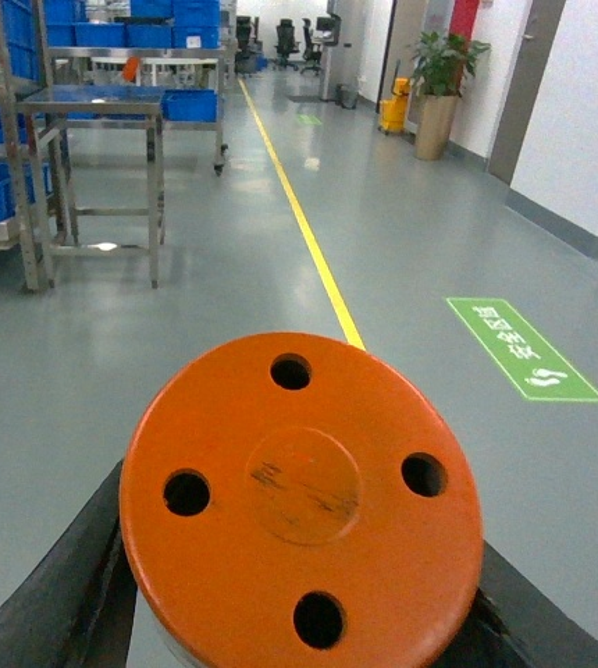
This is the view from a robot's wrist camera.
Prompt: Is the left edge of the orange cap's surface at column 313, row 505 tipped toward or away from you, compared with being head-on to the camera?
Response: toward

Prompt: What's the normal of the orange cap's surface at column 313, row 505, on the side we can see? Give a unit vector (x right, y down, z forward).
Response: x=0.16, y=-0.33, z=-0.93

